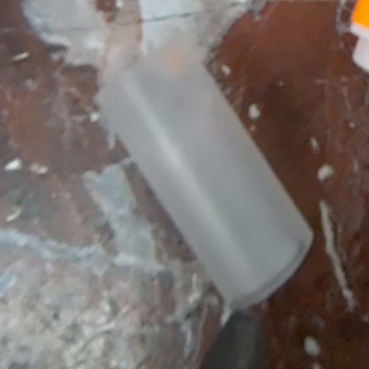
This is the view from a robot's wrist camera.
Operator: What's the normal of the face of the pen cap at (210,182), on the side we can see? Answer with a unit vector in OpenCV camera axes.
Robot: [-0.19, 0.23, -0.95]
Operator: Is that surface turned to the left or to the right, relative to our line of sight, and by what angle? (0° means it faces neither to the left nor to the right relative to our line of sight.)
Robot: Left by 9°
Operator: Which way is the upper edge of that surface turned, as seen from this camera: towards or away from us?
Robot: Towards
